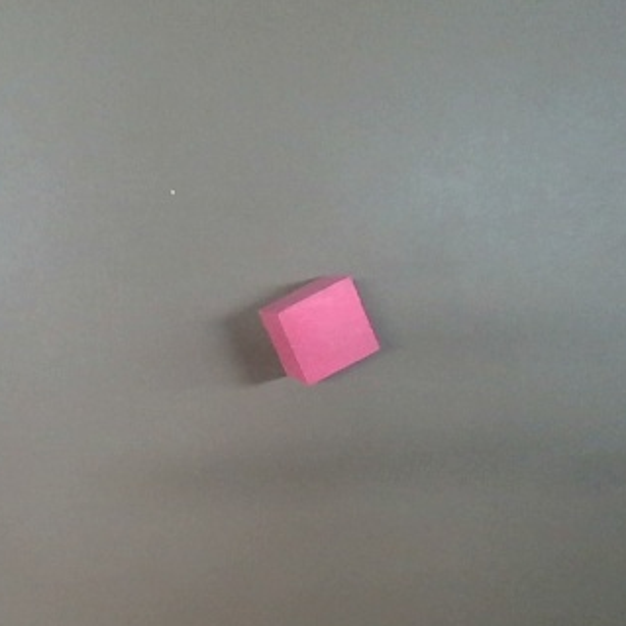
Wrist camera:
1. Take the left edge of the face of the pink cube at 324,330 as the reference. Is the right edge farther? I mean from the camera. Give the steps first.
Normal (right, down, forward): [0.28, 0.05, -0.96]
Result: Yes.
